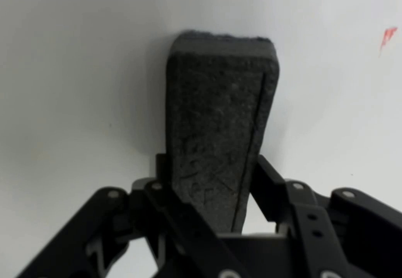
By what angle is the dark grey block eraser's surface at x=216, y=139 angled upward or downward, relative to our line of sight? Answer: 24 deg downward
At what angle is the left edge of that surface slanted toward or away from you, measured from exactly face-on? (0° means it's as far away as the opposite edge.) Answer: 6 deg toward me
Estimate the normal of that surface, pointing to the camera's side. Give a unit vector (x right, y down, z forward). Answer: x=0.04, y=0.40, z=-0.92
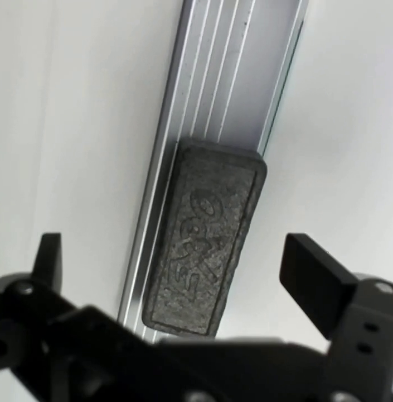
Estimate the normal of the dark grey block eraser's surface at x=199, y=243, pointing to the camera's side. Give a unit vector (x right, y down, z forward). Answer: x=0.07, y=0.26, z=-0.96
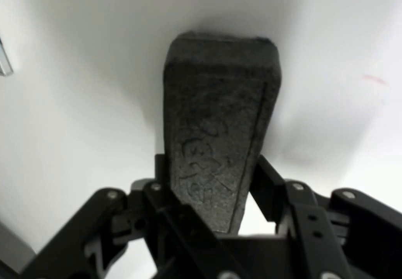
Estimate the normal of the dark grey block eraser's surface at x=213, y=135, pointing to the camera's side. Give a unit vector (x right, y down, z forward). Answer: x=-0.05, y=0.52, z=-0.85
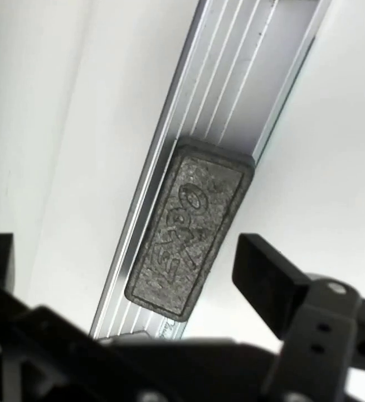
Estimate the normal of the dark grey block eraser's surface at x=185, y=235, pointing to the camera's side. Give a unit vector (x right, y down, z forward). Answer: x=-0.04, y=0.28, z=-0.96
